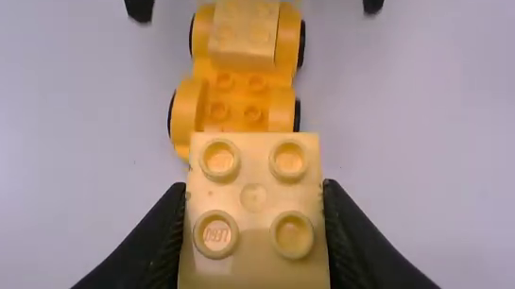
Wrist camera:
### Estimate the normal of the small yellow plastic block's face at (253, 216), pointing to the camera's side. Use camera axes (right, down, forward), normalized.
(-0.03, -0.26, -0.97)

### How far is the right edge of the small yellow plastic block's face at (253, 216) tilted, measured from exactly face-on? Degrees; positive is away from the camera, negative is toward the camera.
-2

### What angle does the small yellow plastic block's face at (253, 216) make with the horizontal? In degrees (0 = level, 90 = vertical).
3 deg

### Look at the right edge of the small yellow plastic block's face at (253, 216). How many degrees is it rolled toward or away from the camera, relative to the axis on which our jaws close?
2 deg toward the camera

